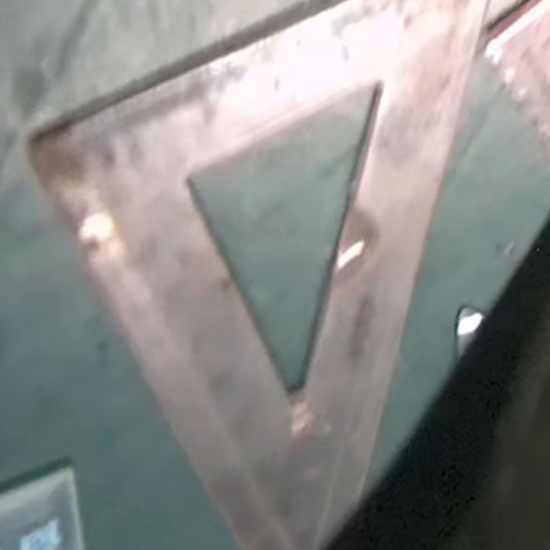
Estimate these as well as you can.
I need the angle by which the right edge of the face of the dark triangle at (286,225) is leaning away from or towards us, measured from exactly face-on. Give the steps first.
Normal (right, down, forward): [0.16, 0.64, -0.76]
Result: 11° away

